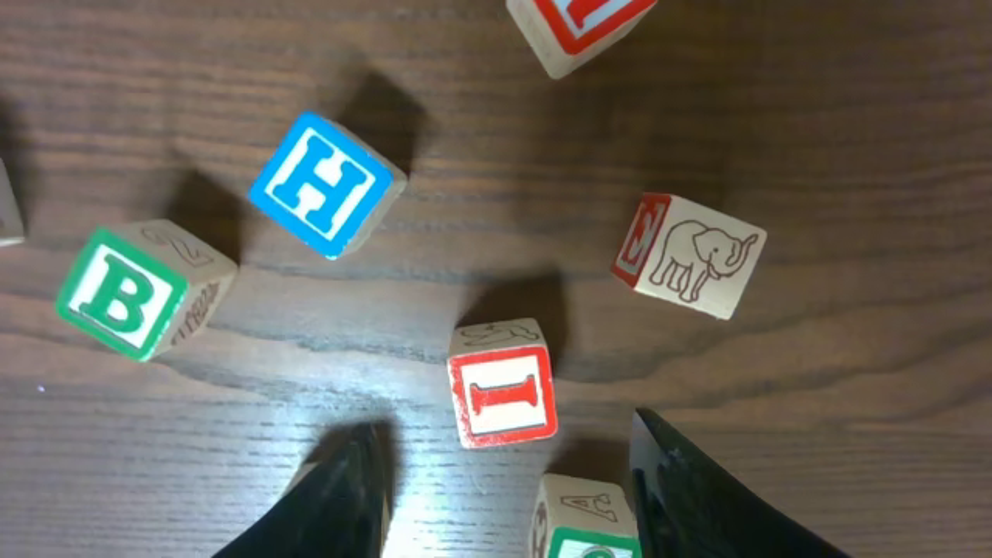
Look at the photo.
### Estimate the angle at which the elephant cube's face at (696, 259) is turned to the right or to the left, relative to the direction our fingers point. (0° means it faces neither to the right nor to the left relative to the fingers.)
To the right by 1°.

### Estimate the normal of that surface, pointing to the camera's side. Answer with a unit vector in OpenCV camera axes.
x=0.02, y=0.15, z=-0.99

